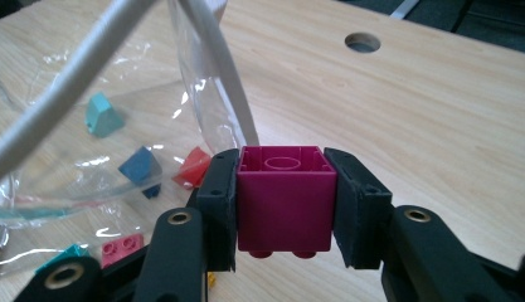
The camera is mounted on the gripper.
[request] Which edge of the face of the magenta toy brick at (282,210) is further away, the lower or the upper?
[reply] lower
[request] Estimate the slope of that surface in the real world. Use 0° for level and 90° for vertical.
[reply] 48°
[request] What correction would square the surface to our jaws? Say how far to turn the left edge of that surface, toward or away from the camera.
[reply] turn it 2° toward the camera
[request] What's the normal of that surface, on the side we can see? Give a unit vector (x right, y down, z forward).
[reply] (-0.02, 0.22, -0.97)
